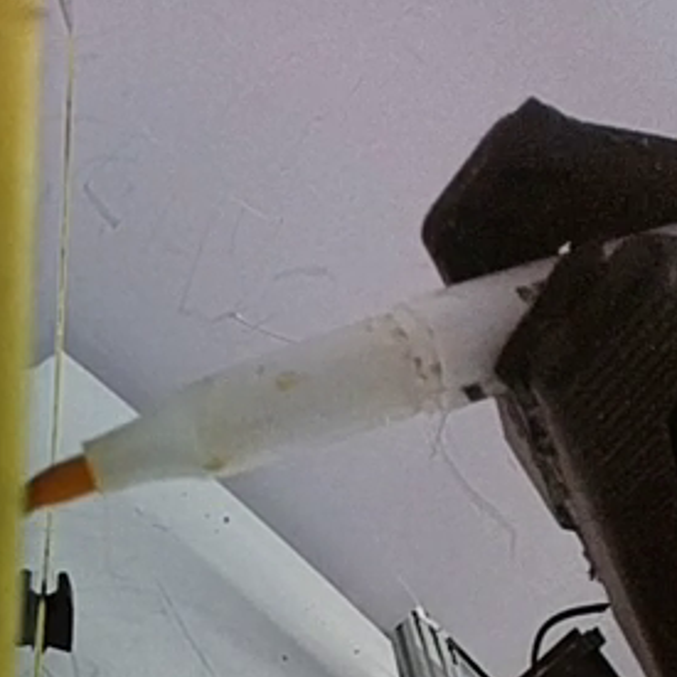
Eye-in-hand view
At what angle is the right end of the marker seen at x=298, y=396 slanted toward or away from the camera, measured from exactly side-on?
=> Away by 3°.
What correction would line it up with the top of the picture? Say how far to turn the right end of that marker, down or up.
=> Turn it down by 20°.
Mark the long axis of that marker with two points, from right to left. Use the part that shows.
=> x=572, y=297 and x=25, y=497
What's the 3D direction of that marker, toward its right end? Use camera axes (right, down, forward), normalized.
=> (0.93, -0.35, 0.11)
